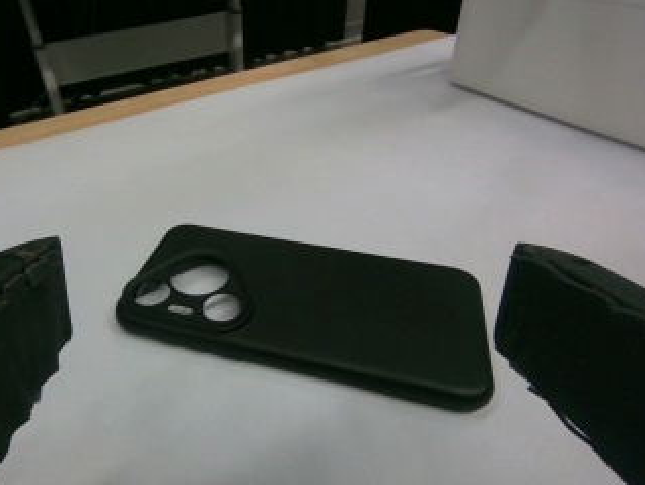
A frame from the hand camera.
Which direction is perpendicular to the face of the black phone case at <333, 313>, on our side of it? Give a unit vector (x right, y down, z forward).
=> [0.08, -0.77, -0.64]
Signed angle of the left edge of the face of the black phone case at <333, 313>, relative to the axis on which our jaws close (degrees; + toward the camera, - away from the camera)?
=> -2
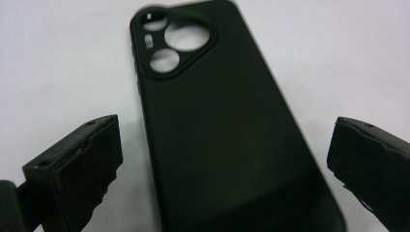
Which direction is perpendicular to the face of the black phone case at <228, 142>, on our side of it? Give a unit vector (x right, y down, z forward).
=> [0.00, -0.37, -0.93]
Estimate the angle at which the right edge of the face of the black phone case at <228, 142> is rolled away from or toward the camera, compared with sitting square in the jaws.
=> 0°
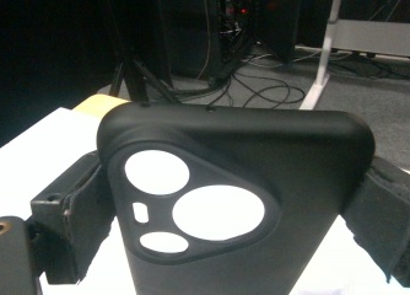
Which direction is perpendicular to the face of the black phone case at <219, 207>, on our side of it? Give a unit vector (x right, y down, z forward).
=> [0.01, 0.52, -0.85]
